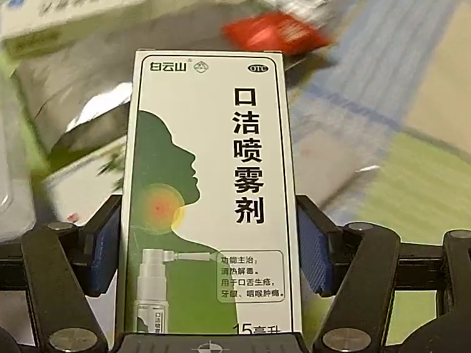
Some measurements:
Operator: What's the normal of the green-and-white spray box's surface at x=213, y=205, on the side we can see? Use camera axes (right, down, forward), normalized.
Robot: [0.05, -0.35, -0.94]
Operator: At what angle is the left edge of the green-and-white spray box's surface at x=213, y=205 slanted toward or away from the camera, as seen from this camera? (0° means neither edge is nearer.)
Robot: 1° toward
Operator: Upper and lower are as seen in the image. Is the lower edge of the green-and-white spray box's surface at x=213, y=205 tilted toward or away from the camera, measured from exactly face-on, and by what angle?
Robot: 17° toward
